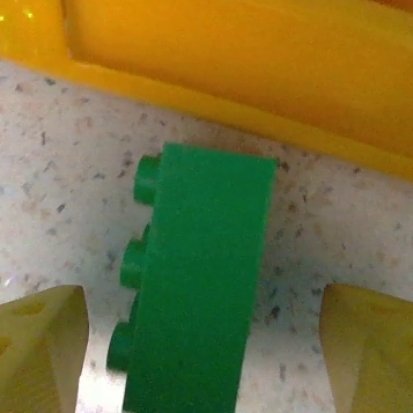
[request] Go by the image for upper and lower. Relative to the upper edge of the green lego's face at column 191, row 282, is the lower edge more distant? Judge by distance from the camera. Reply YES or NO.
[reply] YES
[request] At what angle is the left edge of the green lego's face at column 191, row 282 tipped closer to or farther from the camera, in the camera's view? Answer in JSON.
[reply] {"direction": "farther", "degrees": 5}
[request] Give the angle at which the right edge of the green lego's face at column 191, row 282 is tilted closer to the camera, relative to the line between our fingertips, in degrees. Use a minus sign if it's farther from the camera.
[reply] 4
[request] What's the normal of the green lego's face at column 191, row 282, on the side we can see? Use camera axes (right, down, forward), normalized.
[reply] [-0.05, 0.14, -0.99]
